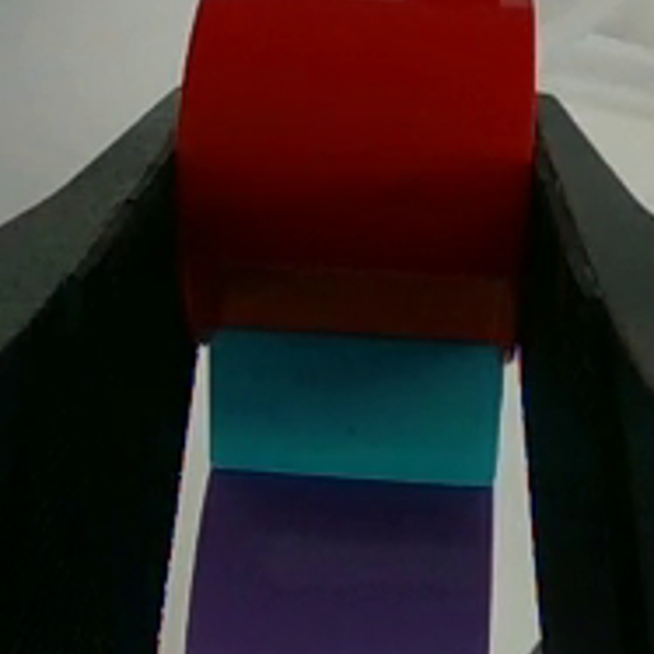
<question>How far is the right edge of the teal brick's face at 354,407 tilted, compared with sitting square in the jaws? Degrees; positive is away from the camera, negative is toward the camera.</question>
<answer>0</answer>
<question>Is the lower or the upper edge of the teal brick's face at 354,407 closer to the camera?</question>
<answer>Upper.</answer>
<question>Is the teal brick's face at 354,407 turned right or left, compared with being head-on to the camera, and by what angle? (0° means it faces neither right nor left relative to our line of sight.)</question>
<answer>5 deg left.</answer>
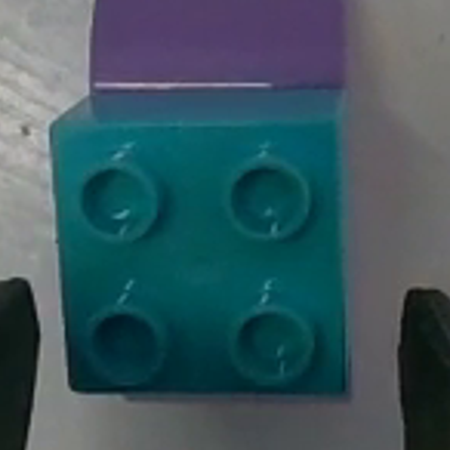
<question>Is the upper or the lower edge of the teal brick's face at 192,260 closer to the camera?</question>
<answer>Upper.</answer>
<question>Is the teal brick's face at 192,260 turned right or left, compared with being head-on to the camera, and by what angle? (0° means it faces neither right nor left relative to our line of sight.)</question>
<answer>8 deg left.</answer>
